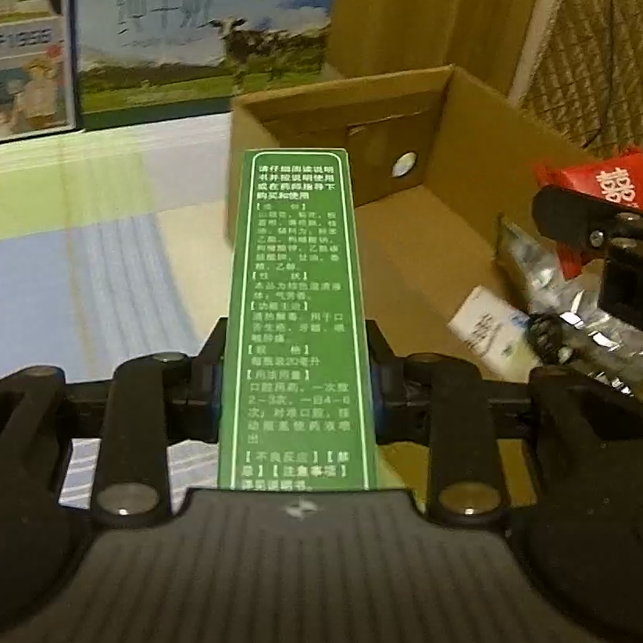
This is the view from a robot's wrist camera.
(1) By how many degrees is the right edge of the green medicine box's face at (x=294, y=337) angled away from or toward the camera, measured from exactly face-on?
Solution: 0°
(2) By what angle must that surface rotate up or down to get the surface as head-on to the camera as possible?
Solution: turn it down by 31°
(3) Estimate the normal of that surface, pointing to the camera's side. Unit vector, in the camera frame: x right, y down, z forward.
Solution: x=0.04, y=-0.54, z=-0.84
